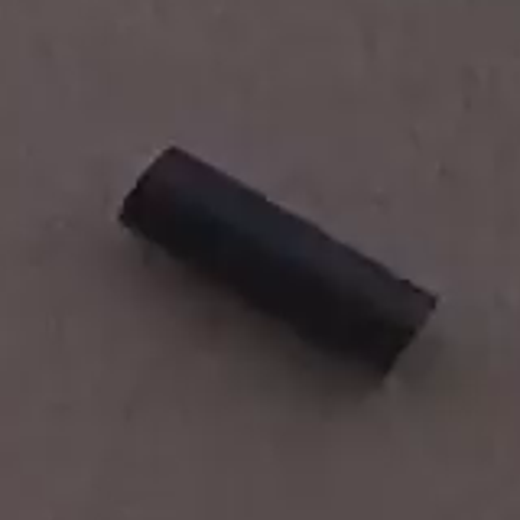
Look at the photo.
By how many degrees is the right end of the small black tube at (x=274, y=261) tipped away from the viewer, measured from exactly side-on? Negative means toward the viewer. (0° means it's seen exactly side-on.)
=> -8
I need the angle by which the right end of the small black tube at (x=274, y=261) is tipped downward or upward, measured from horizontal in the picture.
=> 31° downward.
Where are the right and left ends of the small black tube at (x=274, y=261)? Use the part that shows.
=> (x=412, y=342) and (x=139, y=177)
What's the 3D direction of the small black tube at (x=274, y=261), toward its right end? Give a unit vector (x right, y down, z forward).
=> [0.82, 0.56, -0.14]
